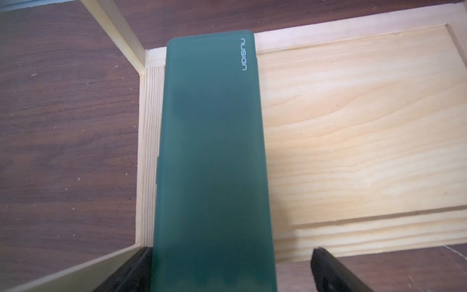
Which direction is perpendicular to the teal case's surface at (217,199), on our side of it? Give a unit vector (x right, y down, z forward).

[-0.03, -0.35, -0.94]

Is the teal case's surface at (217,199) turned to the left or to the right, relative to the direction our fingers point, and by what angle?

2° left.

